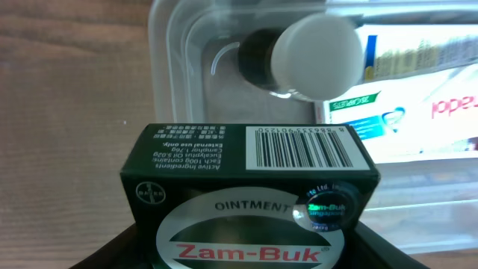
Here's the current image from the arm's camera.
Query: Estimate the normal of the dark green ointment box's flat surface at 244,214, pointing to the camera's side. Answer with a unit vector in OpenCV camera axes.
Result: [-0.01, 0.46, -0.89]
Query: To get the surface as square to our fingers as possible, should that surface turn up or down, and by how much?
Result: turn it up by 2°
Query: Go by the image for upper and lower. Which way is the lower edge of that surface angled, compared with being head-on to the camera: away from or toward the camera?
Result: away from the camera
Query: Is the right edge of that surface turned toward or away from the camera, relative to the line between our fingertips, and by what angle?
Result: 0°
